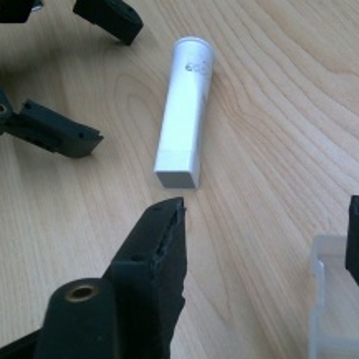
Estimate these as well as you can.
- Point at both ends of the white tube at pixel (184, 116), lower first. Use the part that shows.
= (173, 188) and (196, 37)
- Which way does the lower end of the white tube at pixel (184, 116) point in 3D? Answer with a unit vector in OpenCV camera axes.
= [-0.13, 0.88, -0.46]
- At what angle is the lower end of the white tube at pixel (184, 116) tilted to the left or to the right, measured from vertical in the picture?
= Left by 9 degrees.
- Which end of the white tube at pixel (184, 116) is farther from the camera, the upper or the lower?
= Upper.
